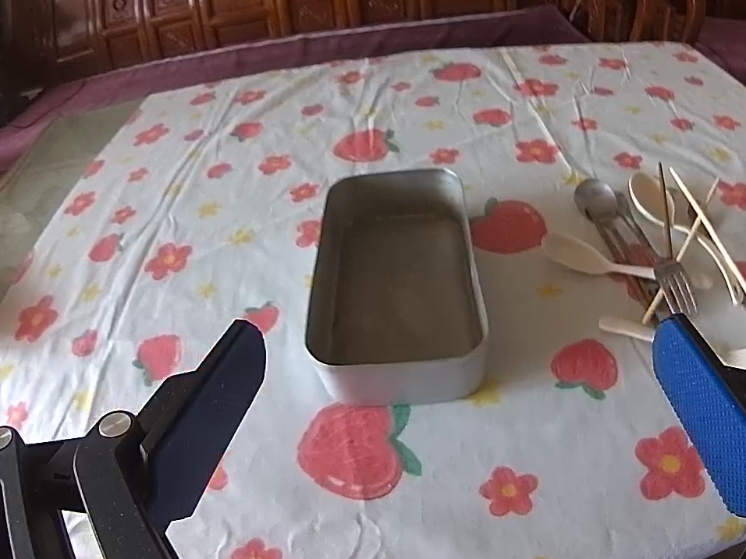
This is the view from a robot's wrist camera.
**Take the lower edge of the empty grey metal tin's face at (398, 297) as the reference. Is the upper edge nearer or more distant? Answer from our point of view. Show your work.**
Normal (right, down, forward): x=-0.16, y=-0.67, z=-0.73
Result: More distant

